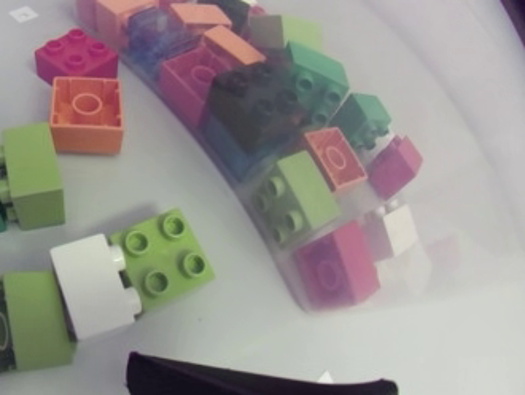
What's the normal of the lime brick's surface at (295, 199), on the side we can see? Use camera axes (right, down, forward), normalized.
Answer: (-0.71, 0.42, -0.56)
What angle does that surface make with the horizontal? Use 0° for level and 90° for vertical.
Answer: 85 degrees
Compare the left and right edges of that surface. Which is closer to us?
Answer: right
